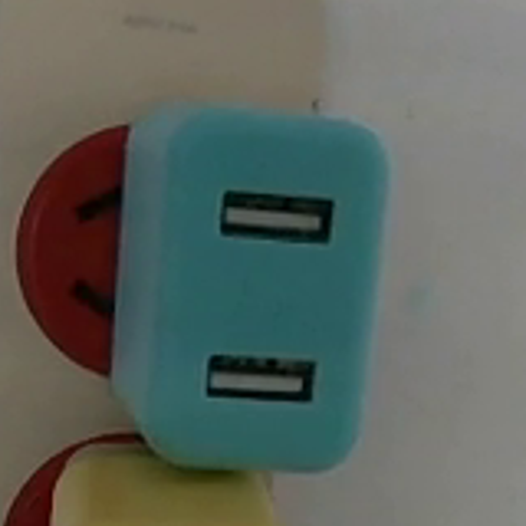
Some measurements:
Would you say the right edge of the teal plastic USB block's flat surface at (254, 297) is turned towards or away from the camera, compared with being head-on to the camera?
Away from the camera.

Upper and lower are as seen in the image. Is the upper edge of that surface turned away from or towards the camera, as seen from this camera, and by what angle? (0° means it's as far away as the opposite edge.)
4 deg towards the camera.

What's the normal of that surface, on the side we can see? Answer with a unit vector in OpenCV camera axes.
x=0.21, y=0.04, z=-0.98

